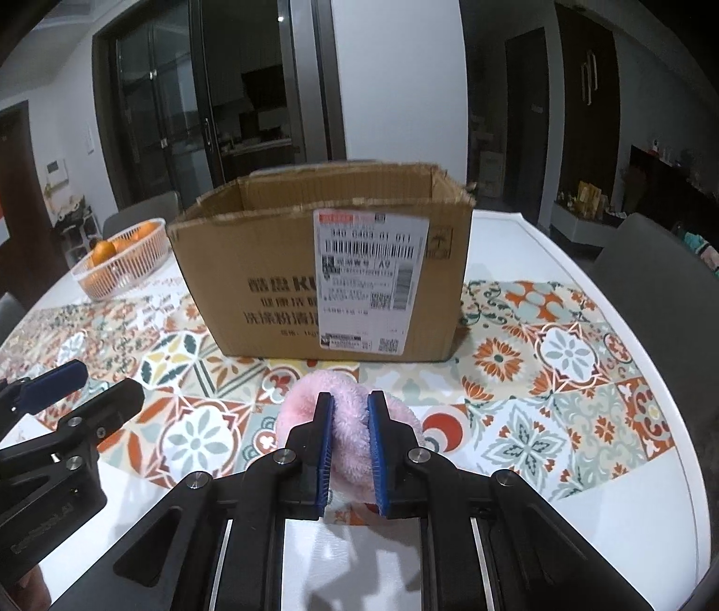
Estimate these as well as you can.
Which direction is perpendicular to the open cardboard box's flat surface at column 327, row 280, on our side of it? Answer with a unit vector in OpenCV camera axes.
x=-0.08, y=0.63, z=-0.78
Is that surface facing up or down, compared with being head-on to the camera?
Down.
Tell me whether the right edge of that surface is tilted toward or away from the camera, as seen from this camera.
Toward.
